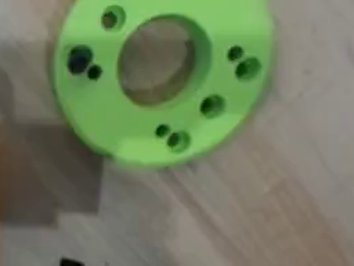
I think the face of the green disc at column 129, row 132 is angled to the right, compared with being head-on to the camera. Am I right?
yes
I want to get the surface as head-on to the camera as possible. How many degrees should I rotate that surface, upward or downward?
turn it up by 8 degrees
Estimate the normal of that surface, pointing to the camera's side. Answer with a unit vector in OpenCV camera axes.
(0.31, 0.13, -0.94)
